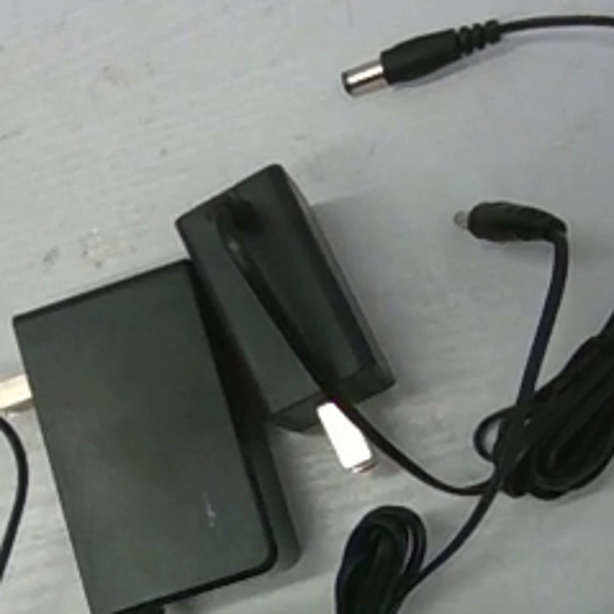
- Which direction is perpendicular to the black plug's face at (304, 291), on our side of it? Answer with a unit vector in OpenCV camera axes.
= [-0.15, -0.21, -0.97]
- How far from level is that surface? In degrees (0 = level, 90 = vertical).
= 3 deg
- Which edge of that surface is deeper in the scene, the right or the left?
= left
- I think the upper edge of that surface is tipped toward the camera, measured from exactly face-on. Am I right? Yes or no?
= no
